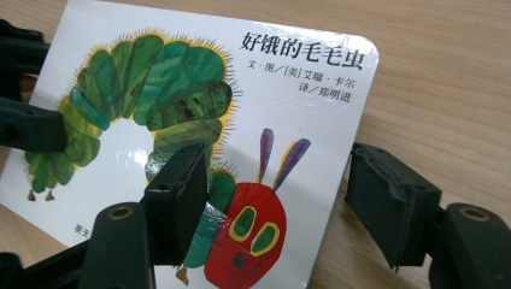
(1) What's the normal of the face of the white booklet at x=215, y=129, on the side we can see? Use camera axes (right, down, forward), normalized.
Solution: [-0.31, -0.15, -0.94]
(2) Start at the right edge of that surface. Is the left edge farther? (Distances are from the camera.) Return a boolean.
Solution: True
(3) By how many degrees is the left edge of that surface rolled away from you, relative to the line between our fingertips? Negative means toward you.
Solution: 19
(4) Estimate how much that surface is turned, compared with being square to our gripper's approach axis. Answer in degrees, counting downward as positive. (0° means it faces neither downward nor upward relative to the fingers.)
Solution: -27
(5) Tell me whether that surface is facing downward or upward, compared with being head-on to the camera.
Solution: Upward
